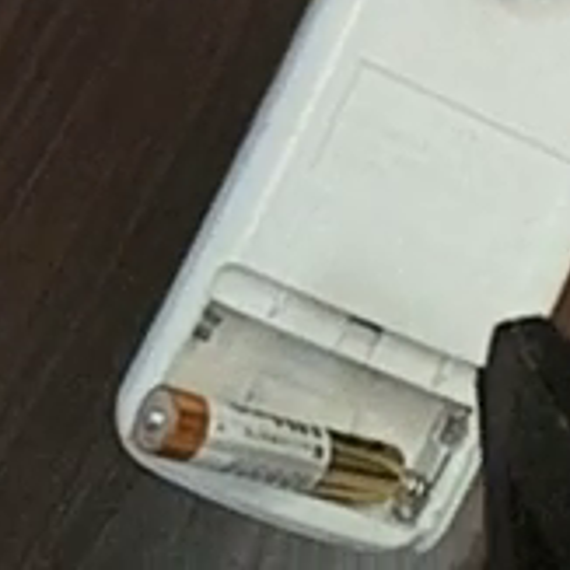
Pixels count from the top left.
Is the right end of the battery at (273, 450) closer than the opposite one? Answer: no
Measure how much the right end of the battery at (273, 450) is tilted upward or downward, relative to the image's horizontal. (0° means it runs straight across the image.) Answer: down by 15°
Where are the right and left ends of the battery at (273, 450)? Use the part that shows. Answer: (408, 484) and (140, 411)
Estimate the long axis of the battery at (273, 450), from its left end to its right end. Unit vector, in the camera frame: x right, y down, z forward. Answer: x=0.87, y=0.31, z=0.39
